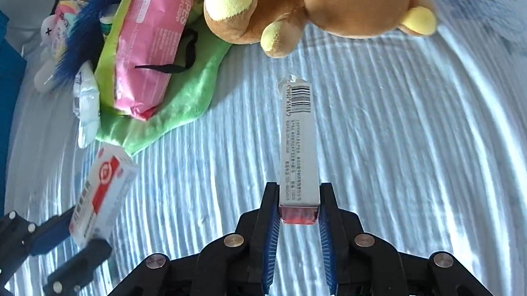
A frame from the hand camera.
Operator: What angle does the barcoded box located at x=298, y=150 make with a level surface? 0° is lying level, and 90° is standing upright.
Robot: 16 degrees
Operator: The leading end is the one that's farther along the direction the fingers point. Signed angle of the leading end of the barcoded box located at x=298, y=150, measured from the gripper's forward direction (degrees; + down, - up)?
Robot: -39
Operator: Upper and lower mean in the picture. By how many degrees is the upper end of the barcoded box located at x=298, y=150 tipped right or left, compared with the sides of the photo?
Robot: 0 degrees
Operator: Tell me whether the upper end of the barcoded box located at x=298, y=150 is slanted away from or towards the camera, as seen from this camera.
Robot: away
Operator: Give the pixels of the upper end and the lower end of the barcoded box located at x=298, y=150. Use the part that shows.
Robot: x=297, y=75 and x=299, y=225
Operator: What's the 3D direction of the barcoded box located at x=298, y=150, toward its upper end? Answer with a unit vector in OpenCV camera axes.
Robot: x=0.07, y=-0.86, z=0.51
